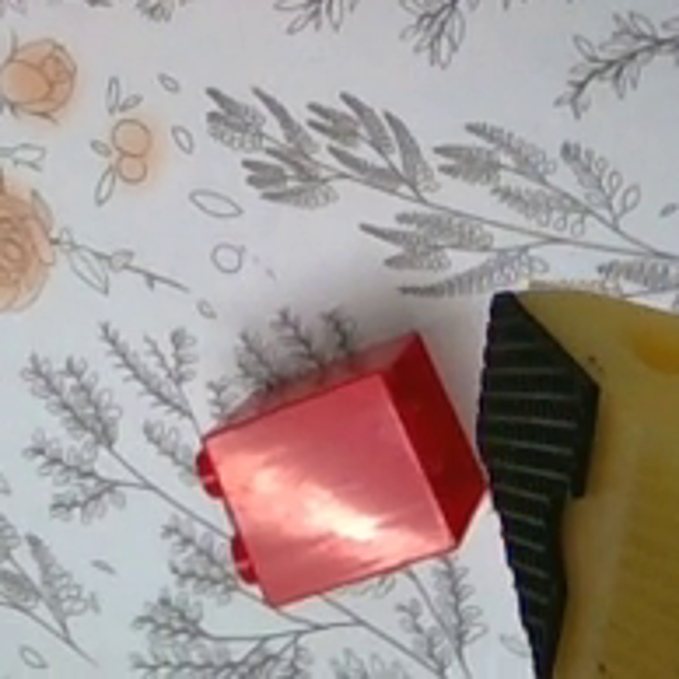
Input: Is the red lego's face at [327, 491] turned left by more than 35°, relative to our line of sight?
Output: no
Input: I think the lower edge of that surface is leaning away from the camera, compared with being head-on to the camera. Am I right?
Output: yes
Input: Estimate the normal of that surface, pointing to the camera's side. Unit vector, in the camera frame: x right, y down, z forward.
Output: x=-0.28, y=0.22, z=-0.93
